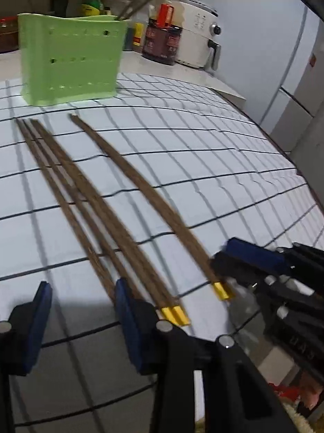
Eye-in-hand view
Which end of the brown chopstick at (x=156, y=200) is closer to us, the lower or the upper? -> Lower
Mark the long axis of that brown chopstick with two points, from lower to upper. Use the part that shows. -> (x=227, y=298) and (x=71, y=113)
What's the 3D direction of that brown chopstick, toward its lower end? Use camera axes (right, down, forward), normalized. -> x=0.62, y=0.74, z=-0.26
